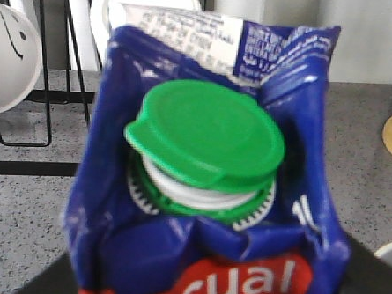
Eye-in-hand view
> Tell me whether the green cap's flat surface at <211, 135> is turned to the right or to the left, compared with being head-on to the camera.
Right
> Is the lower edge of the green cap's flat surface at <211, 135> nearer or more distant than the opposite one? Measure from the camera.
Nearer
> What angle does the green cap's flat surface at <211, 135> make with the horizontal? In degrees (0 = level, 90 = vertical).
17°
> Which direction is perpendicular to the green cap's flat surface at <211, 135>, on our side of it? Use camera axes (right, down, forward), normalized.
x=0.23, y=-0.64, z=-0.73
